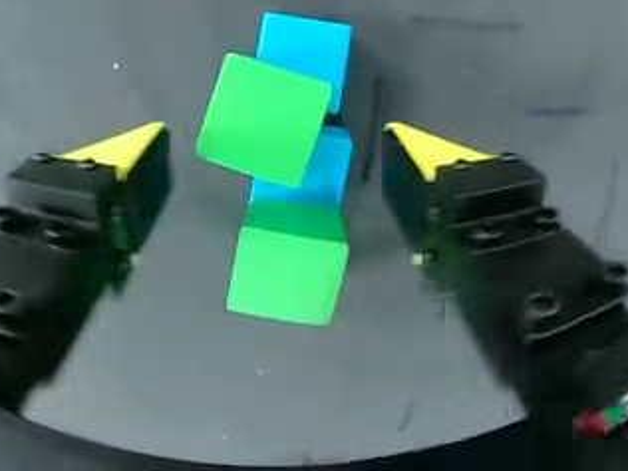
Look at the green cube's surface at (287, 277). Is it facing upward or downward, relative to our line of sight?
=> downward
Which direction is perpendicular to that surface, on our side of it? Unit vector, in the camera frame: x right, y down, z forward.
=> (0.02, 0.39, -0.92)
